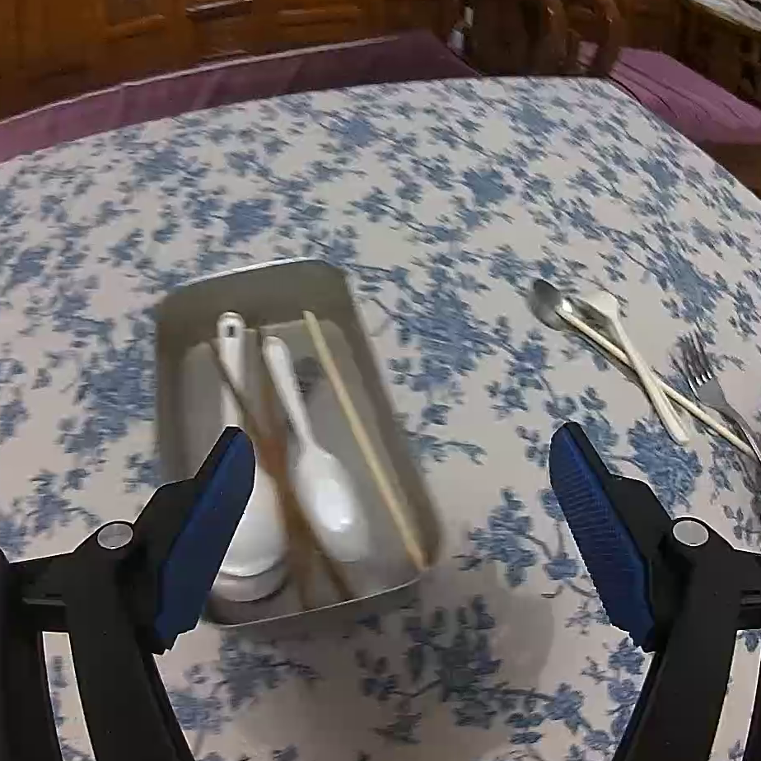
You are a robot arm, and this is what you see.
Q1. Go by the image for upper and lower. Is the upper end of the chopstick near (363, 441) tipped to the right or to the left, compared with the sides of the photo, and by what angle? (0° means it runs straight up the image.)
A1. To the left by 25°.

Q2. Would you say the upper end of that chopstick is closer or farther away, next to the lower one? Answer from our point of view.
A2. Farther away.

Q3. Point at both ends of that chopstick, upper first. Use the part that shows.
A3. (305, 310) and (427, 568)

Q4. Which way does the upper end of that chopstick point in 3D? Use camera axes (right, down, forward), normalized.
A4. x=-0.39, y=-0.76, z=0.51

